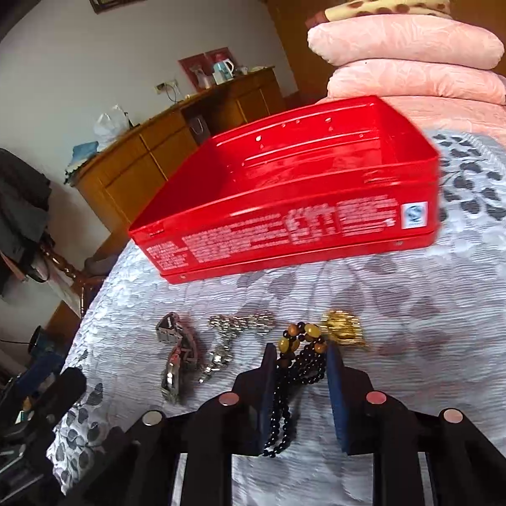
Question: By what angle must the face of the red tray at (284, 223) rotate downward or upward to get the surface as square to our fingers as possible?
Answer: turn it up by 36°

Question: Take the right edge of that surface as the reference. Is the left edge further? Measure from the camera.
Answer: yes

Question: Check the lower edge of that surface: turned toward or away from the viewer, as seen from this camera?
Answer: away

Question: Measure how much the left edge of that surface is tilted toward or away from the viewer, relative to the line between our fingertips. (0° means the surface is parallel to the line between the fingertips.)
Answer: away by 4°

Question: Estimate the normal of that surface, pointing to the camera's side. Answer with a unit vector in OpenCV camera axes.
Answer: x=-0.19, y=0.70, z=-0.69

